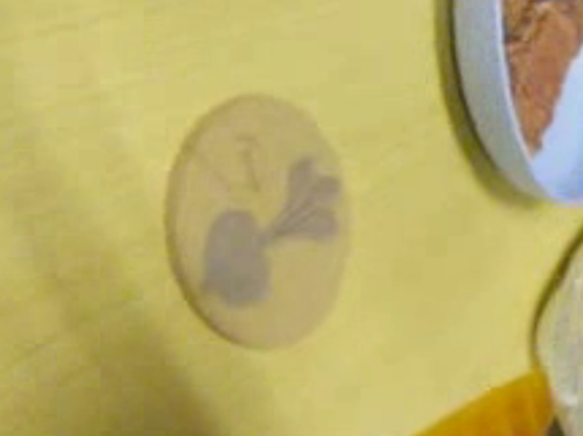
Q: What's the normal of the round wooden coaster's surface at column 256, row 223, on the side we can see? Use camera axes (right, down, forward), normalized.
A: [0.76, -0.03, -0.65]
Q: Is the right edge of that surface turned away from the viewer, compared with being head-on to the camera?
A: Yes.
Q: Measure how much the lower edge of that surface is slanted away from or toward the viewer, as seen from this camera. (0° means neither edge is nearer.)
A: Toward the viewer by 2°.
